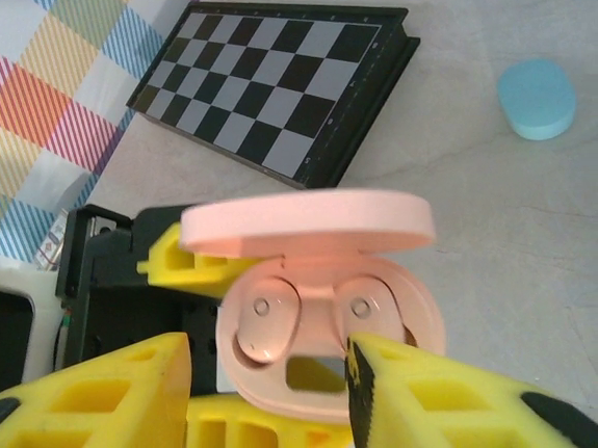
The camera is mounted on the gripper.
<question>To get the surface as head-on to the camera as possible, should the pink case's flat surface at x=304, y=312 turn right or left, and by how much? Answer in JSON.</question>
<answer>{"turn": "right", "degrees": 17}</answer>
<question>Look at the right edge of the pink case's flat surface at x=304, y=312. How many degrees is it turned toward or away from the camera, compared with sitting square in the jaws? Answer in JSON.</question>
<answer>{"direction": "toward", "degrees": 22}</answer>
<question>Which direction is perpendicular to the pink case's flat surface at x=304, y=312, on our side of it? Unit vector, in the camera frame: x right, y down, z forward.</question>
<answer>(-0.30, -0.25, -0.92)</answer>
